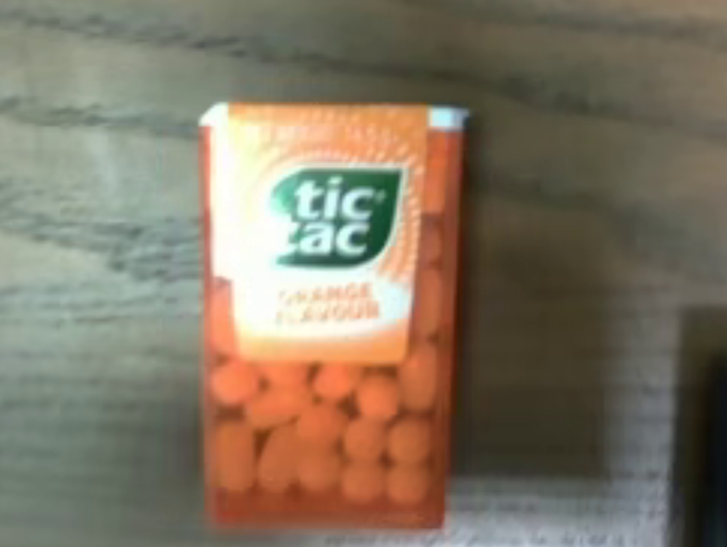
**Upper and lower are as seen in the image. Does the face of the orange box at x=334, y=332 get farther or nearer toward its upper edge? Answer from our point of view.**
Nearer.

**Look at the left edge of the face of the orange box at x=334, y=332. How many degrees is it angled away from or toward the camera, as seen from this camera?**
0°.

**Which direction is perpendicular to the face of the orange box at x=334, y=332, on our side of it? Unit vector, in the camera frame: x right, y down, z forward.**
x=0.02, y=0.17, z=-0.99

